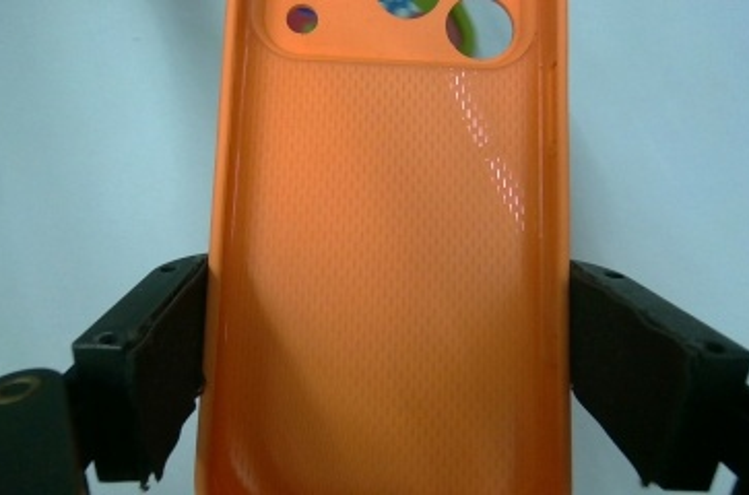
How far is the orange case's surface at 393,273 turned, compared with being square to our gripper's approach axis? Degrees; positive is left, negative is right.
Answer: -1
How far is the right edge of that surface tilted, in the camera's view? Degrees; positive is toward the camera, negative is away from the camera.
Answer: -8
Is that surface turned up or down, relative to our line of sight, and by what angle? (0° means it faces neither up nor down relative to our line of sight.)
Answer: up by 5 deg
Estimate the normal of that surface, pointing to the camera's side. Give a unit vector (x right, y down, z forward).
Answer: [0.10, -0.14, -0.99]
